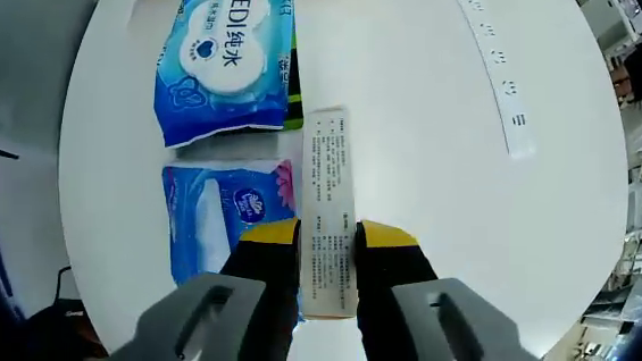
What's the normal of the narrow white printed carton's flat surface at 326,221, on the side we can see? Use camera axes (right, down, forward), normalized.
[-0.13, -0.32, -0.94]
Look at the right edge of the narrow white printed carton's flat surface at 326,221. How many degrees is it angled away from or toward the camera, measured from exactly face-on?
6 deg toward
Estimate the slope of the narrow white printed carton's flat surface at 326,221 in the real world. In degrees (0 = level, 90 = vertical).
21 deg
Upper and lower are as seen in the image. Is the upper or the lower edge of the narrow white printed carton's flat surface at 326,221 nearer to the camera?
Lower
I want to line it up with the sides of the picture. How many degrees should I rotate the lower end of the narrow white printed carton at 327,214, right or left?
Turn it 1 deg left
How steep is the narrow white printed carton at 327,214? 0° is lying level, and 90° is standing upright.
18 deg
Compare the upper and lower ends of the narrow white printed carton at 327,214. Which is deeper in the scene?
Upper
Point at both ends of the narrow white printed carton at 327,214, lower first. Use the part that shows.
329,319 and 326,107
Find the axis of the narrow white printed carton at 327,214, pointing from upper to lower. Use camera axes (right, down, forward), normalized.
[0.00, 0.95, -0.32]
